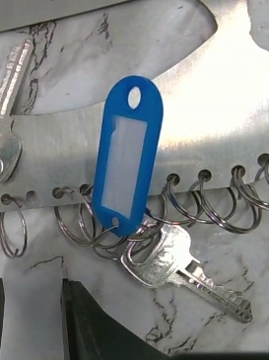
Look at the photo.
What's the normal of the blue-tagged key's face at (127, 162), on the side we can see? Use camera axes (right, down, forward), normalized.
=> (-0.61, 0.10, -0.78)
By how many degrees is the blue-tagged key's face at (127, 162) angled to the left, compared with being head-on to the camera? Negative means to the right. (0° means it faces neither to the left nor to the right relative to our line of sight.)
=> 39
